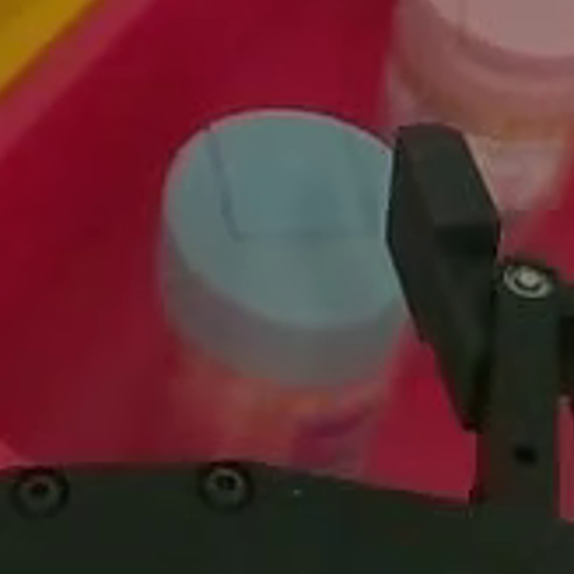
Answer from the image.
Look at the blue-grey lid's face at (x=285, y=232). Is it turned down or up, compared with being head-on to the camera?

Up.

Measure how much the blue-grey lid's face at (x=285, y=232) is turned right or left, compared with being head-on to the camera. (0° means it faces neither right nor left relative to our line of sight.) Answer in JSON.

{"direction": "right", "degrees": 9}

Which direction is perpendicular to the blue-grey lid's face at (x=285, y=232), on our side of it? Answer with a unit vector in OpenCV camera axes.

x=0.13, y=-0.54, z=-0.83

